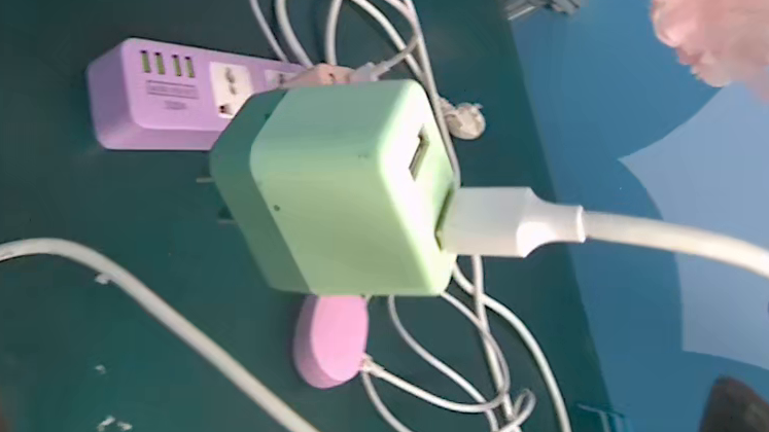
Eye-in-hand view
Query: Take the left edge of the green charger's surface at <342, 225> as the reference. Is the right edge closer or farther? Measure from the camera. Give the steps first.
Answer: Normal (right, down, forward): (-0.22, 0.72, -0.65)
Result: closer
